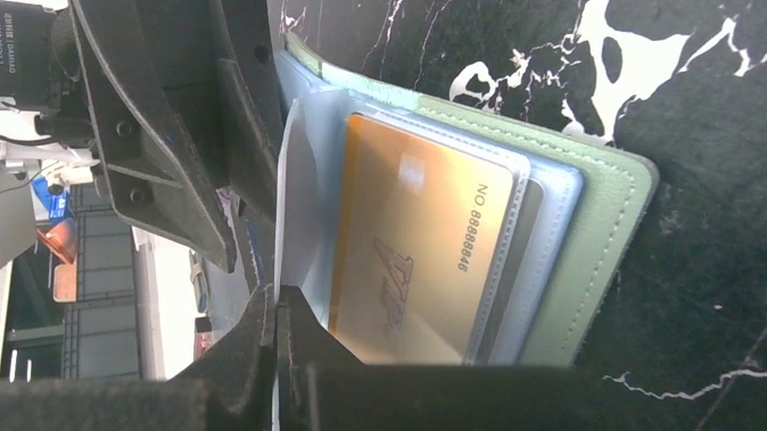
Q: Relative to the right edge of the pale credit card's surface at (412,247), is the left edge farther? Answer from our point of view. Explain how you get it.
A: Normal (right, down, forward): x=-0.68, y=0.18, z=-0.71
Result: Yes
